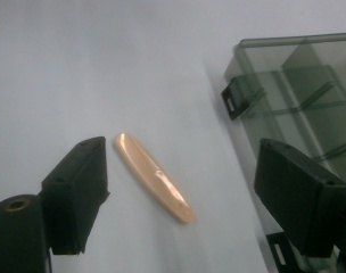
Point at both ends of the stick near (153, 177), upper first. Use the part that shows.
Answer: (117, 135) and (190, 222)
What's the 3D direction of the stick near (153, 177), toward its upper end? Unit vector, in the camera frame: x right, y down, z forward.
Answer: (-0.66, -0.71, 0.25)
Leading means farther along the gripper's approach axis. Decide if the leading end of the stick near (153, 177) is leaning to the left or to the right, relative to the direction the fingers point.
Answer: left
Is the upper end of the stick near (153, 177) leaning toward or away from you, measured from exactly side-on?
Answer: away
